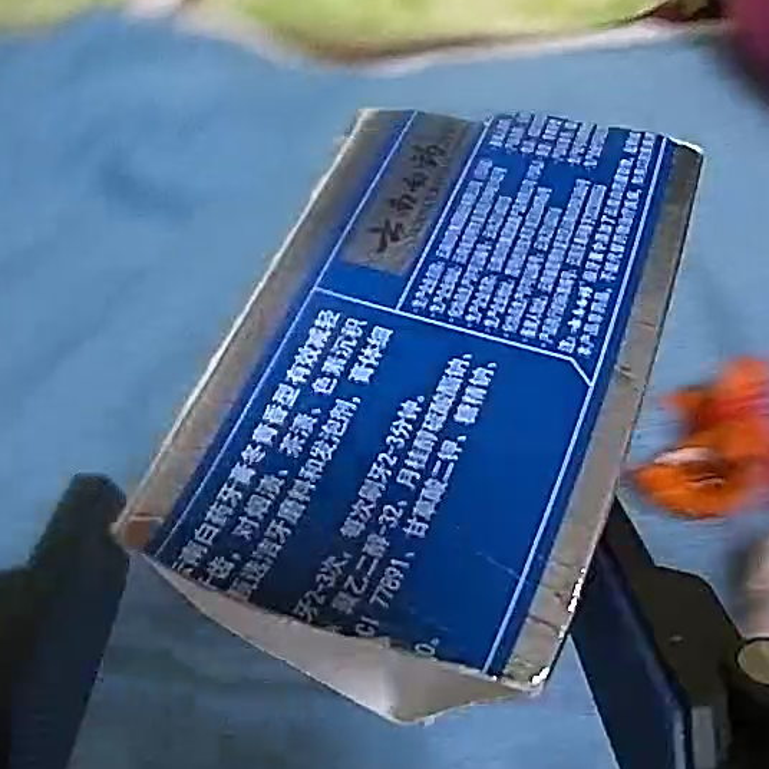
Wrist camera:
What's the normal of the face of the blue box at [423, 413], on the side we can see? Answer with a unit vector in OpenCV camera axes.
[-0.08, -0.56, -0.83]
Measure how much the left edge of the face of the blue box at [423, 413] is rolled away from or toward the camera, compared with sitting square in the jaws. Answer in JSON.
{"direction": "away", "degrees": 8}
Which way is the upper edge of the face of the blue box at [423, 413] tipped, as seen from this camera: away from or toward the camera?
away
